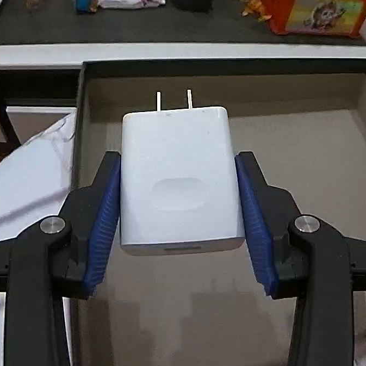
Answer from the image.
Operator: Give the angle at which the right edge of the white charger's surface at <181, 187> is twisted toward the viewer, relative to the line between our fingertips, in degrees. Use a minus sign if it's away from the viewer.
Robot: 6
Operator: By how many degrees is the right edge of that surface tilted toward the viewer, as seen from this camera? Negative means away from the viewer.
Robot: 4
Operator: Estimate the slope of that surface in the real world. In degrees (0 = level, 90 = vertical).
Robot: 17 deg
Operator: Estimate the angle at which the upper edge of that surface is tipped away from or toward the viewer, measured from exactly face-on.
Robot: Away by 14 deg
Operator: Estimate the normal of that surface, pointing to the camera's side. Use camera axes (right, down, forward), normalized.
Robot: (-0.07, -0.25, -0.97)
